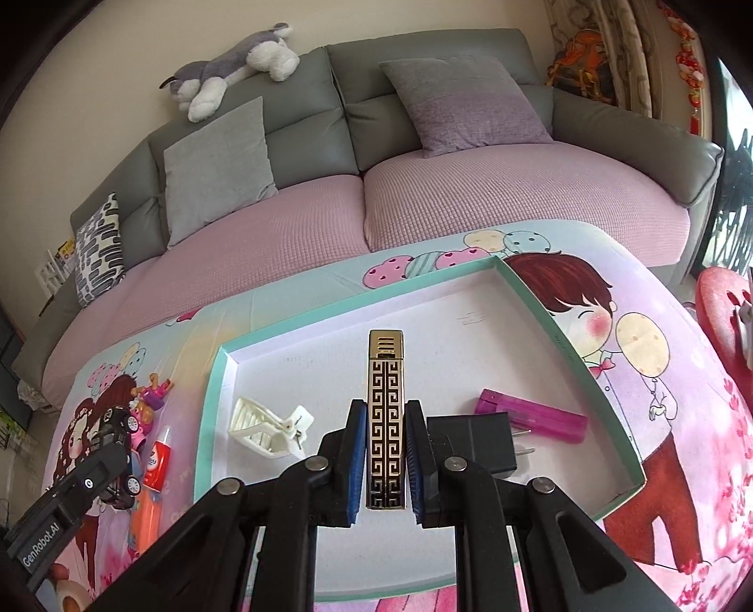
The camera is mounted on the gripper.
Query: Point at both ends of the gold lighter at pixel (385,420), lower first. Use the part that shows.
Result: (385,509) and (385,330)
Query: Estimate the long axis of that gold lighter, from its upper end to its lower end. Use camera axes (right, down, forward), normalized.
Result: (-0.02, 0.78, -0.63)
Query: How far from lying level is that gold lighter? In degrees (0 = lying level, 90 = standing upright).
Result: 7 degrees
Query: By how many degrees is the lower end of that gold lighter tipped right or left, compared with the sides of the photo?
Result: 0 degrees
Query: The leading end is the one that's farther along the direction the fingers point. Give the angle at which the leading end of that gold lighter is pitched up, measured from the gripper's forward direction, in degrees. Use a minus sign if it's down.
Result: 42
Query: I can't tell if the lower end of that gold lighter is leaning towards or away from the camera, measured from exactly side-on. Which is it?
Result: towards
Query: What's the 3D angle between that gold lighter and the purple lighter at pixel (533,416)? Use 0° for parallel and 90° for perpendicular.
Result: 59 degrees
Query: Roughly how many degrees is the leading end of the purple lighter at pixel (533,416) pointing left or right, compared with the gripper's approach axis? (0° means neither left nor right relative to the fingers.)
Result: left by 57 degrees
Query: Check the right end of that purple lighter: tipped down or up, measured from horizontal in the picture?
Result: down
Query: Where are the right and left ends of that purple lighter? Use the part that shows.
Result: (585,435) and (480,395)
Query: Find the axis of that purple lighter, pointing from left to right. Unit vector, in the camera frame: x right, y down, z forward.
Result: (0.82, 0.26, -0.51)
